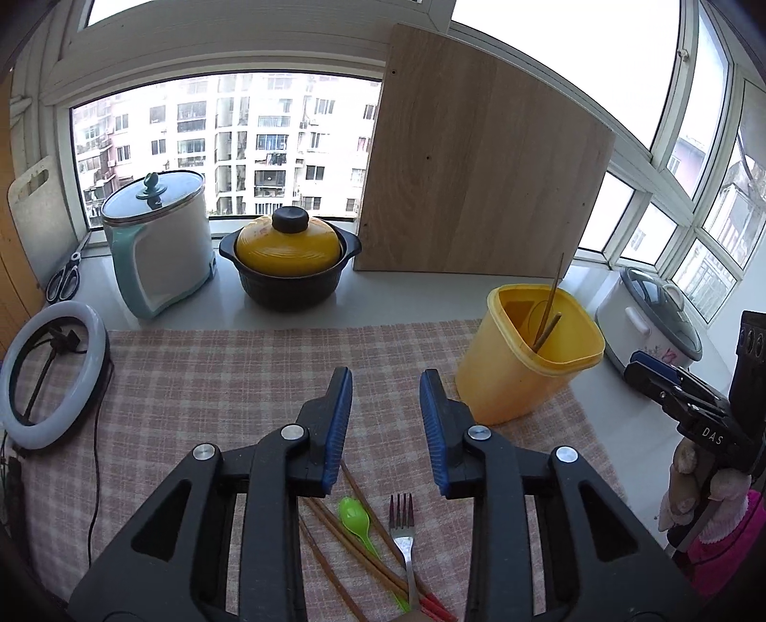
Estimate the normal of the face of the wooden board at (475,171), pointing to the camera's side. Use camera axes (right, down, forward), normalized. x=0.26, y=0.61, z=-0.75
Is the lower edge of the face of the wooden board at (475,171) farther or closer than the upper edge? Farther.
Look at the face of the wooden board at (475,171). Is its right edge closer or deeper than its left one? Deeper.
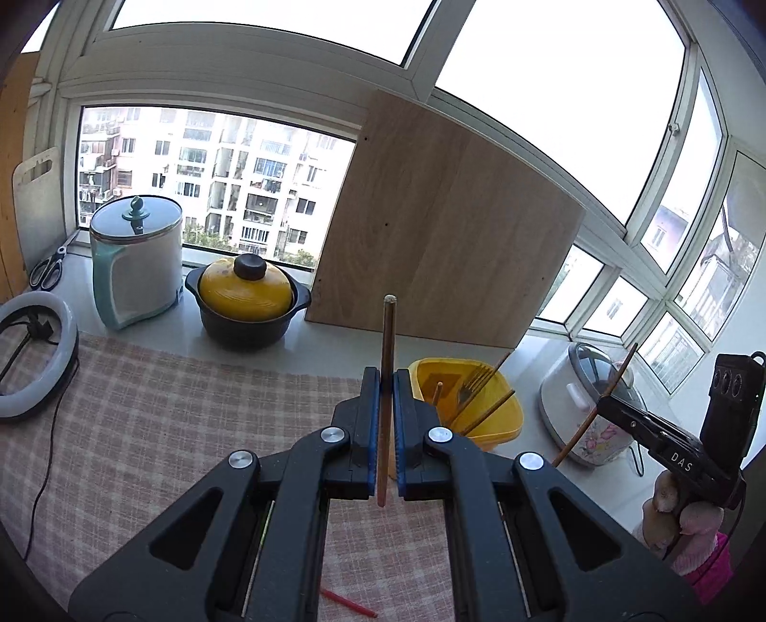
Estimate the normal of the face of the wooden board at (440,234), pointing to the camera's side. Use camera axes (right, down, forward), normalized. x=0.25, y=0.53, z=-0.81
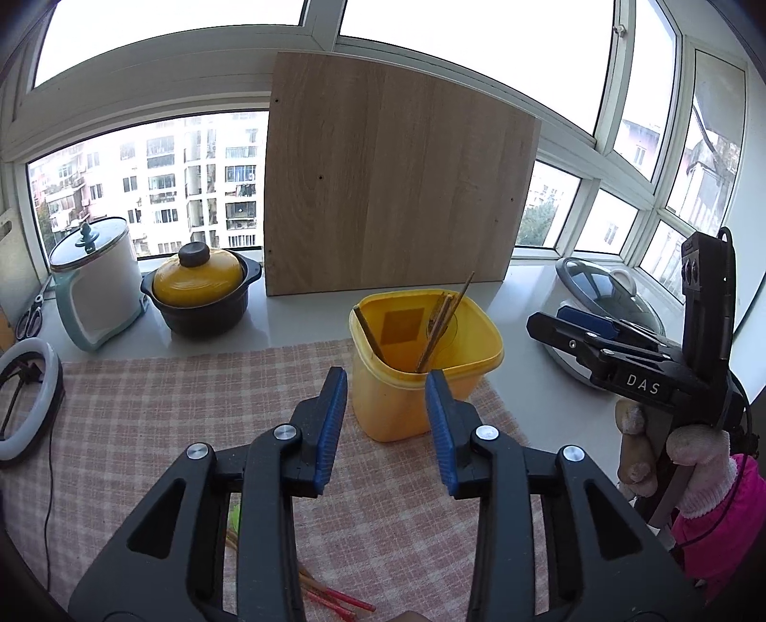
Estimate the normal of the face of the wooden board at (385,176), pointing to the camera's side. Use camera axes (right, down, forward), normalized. x=0.36, y=0.53, z=-0.77
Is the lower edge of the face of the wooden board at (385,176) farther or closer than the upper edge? Farther.
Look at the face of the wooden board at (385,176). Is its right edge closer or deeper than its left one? Deeper.
